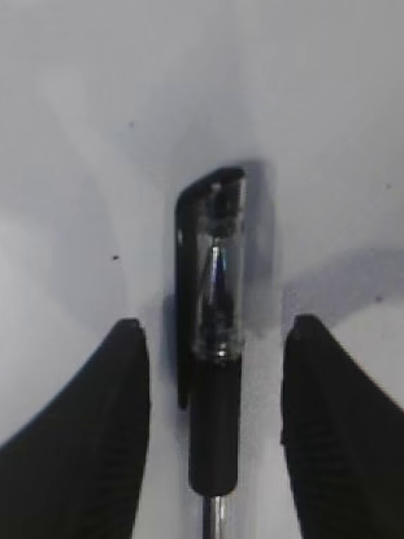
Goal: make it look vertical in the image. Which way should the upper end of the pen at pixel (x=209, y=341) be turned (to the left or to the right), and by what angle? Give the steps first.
Ends: upper (x=204, y=168); lower (x=216, y=538)
Result: Turn it 2° to the right.
